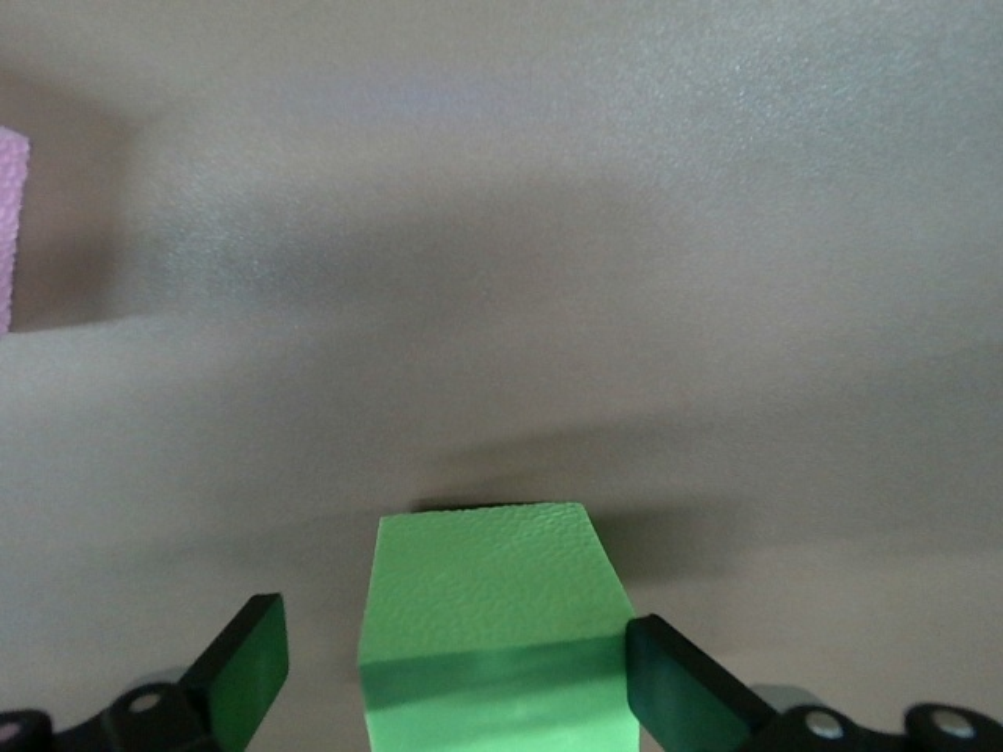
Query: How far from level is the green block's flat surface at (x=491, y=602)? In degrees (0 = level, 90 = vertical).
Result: 90 deg
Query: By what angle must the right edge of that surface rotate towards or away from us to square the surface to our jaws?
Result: turn it away from us by 1 deg
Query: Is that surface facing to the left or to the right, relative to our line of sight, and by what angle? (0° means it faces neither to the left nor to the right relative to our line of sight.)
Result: to the left by 4 deg
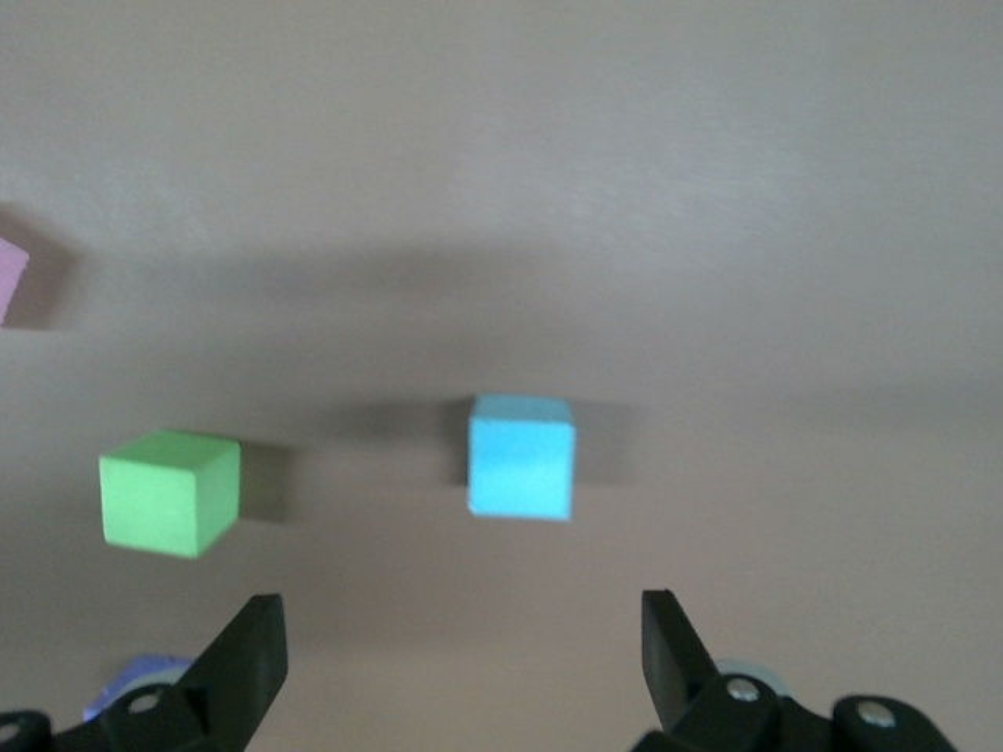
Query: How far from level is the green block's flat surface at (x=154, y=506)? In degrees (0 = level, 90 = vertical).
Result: 1 deg
